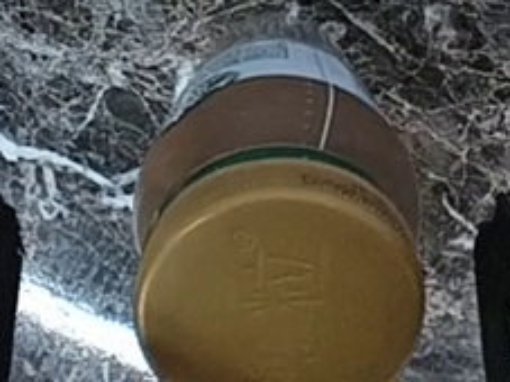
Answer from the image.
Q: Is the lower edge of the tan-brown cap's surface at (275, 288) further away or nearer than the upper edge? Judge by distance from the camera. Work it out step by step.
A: Normal (right, down, forward): [0.00, 0.23, -0.97]
Result: Further away
